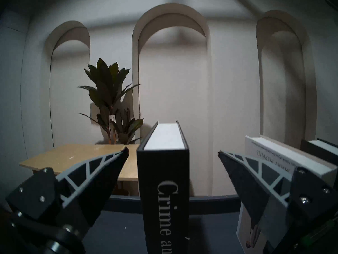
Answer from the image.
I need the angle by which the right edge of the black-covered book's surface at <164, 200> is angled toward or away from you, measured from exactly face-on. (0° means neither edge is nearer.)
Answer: toward me by 1°
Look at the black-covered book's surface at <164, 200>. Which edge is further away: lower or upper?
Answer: the lower edge
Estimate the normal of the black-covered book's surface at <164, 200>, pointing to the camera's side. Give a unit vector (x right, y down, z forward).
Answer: (0.00, 0.18, -0.98)
